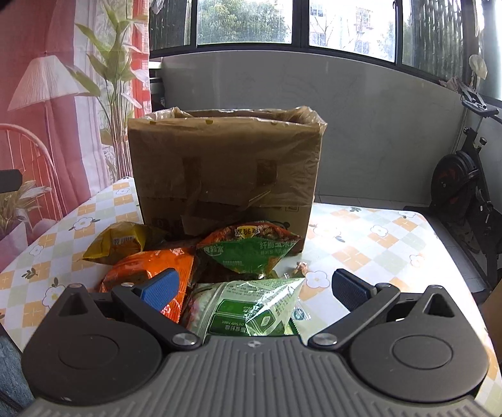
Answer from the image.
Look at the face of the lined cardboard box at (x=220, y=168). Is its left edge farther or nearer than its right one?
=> farther
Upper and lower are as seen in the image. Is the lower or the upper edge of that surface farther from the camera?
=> the lower edge
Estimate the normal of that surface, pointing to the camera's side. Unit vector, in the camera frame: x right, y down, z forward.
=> [-0.11, 0.53, -0.84]
